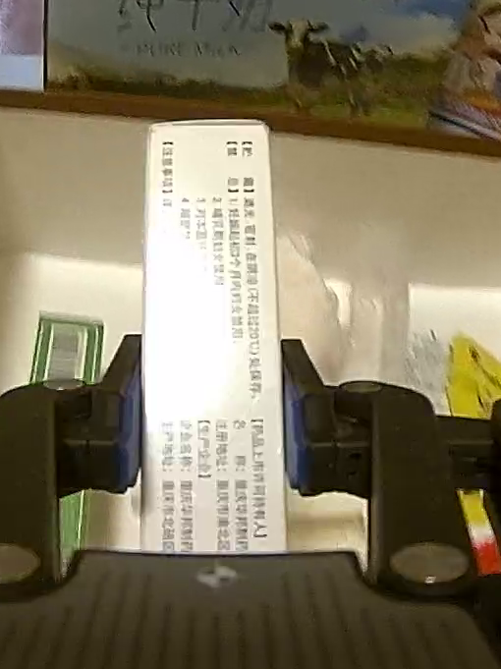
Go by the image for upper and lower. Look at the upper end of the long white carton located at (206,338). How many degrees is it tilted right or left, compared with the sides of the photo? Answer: Left by 1 degree
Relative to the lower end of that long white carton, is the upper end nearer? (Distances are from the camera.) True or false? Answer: False
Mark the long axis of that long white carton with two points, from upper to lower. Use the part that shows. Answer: (204,121) and (208,553)
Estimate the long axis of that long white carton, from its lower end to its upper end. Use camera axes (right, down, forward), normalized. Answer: (-0.03, -0.98, 0.21)
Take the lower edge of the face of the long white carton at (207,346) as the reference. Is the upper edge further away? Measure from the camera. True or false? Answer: True
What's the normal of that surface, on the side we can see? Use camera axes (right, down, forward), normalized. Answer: (0.04, -0.21, -0.98)
